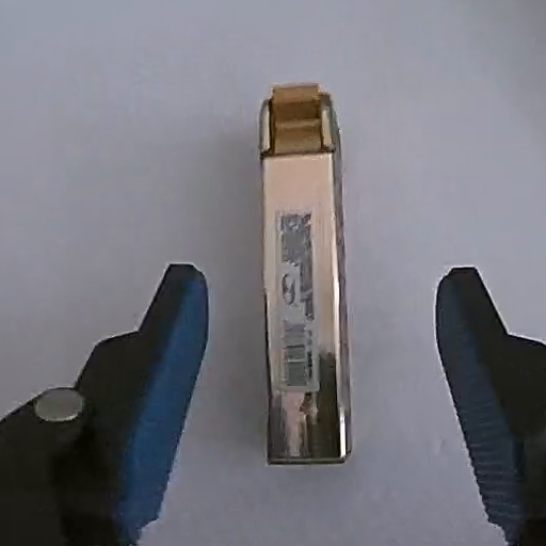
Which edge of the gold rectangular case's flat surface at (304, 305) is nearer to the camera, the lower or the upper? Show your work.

Normal (right, down, forward): (-0.20, -0.19, -0.96)
Result: Lower

